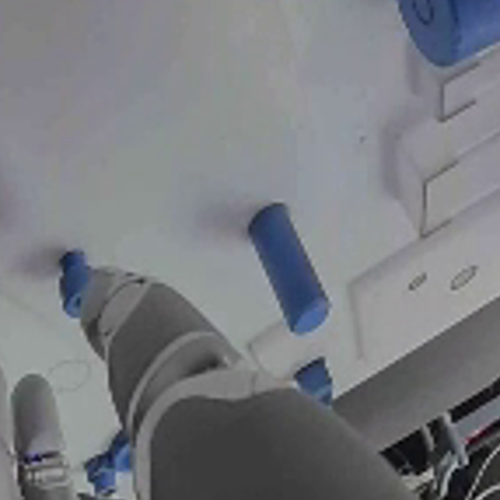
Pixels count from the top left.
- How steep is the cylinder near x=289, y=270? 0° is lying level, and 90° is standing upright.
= 88°
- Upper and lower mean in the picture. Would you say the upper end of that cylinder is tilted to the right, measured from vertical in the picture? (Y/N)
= N
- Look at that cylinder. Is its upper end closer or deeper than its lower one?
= deeper
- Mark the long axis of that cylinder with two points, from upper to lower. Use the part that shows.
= x=262, y=212 and x=314, y=329
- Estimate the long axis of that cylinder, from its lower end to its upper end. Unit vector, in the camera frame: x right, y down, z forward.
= (-0.40, -0.74, 0.54)
